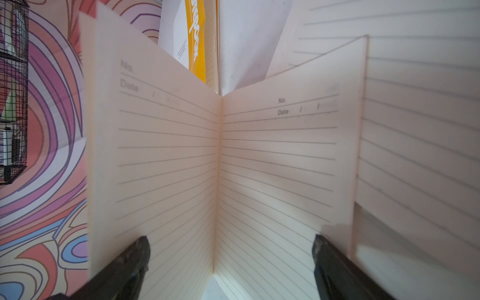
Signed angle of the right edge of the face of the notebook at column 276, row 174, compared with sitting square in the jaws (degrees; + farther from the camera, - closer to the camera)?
-51

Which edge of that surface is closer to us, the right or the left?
right

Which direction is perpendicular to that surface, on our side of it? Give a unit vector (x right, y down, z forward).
(-0.75, -0.02, -0.66)

